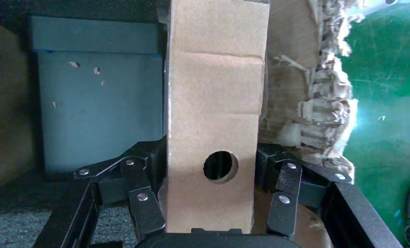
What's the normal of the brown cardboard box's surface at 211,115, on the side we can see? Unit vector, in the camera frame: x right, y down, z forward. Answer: (0.19, 0.10, -0.98)
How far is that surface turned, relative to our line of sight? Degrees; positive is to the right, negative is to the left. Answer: 13
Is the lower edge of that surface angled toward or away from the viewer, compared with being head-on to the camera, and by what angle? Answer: Away by 4°.
